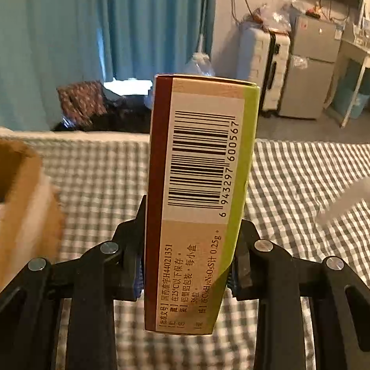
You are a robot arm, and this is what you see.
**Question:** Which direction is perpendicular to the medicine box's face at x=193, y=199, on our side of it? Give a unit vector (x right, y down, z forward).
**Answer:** x=-0.01, y=0.32, z=-0.95

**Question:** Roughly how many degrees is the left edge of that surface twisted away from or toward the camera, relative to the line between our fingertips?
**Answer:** 1° away.

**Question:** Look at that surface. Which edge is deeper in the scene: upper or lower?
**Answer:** Lower.

